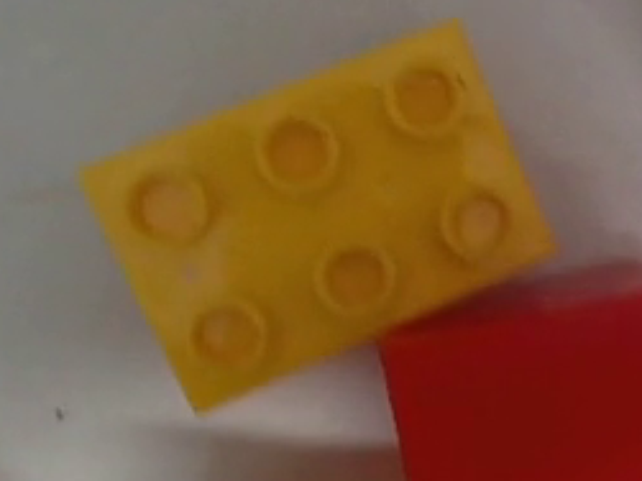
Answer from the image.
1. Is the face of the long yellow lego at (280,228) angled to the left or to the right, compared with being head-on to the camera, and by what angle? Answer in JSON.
{"direction": "left", "degrees": 4}
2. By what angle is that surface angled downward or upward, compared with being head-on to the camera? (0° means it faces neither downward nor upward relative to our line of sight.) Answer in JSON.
{"direction": "down", "degrees": 2}
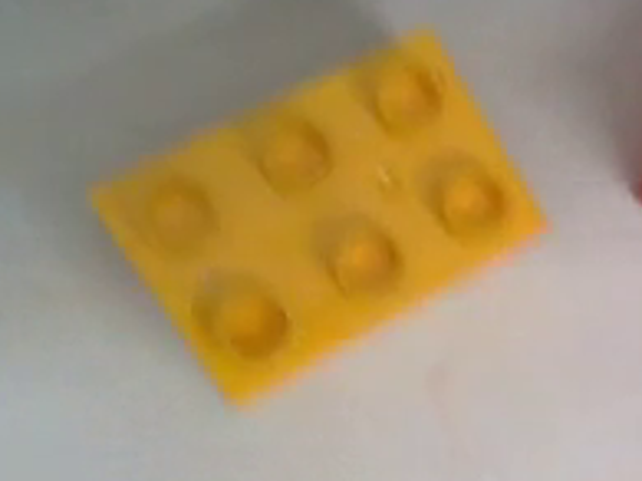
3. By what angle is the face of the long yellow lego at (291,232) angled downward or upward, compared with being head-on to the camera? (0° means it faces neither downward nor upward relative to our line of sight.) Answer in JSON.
{"direction": "up", "degrees": 5}
